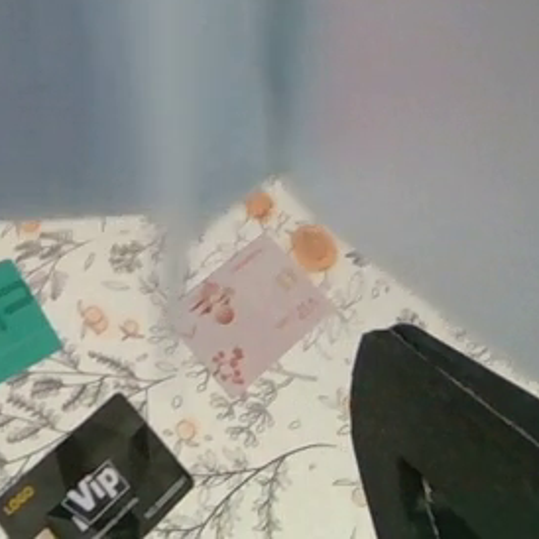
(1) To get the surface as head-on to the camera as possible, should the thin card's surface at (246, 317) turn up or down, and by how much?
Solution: turn it 22° down
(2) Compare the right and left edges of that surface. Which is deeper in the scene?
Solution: right
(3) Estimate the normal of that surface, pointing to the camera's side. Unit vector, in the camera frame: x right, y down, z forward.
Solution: (0.42, -0.39, -0.82)
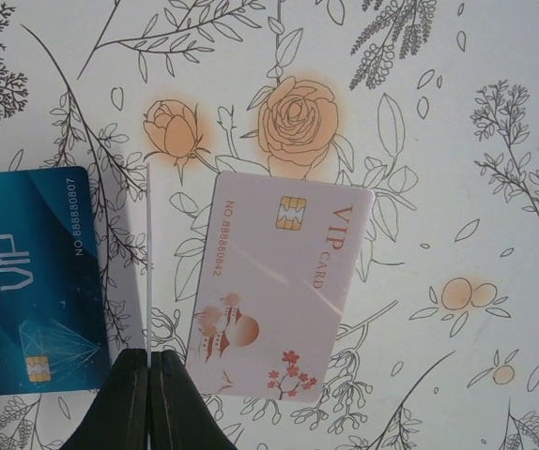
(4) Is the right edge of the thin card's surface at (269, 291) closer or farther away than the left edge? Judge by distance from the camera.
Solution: farther away
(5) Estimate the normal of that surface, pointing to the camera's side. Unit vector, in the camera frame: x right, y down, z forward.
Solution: (0.29, 0.27, -0.92)
